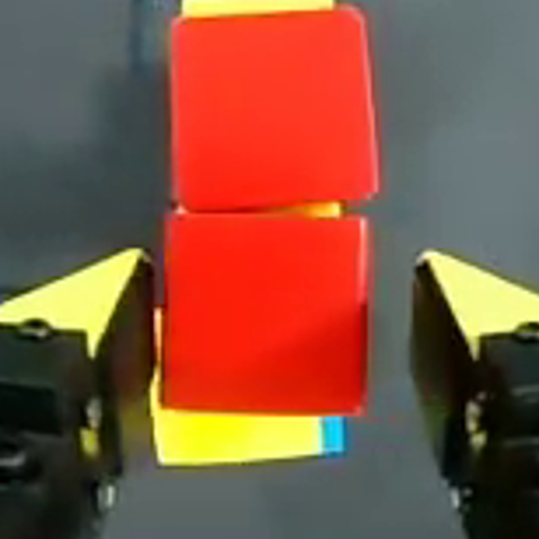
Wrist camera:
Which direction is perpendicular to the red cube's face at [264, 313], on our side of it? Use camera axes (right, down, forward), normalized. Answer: [0.01, 0.08, -1.00]
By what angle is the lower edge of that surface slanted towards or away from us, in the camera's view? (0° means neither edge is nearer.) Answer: Away by 8 degrees.
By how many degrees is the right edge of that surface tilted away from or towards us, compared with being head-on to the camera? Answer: 0 degrees.
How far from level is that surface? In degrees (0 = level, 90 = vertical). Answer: 5 degrees.
